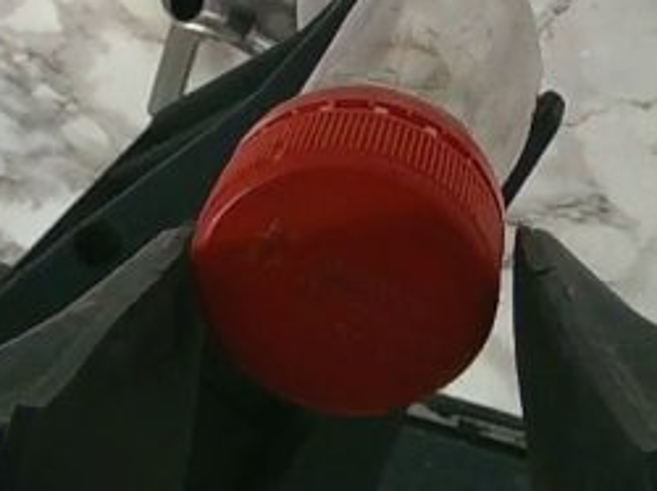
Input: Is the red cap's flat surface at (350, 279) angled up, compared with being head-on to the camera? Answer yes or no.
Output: No.
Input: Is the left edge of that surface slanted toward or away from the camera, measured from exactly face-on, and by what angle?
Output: Away from the camera by 11 deg.
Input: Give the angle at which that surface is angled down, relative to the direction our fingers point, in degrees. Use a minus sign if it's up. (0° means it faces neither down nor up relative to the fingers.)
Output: -28
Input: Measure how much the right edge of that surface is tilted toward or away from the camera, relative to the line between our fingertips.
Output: Toward the camera by 7 deg.
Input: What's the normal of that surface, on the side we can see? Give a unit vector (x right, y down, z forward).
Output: x=-0.19, y=0.47, z=-0.86
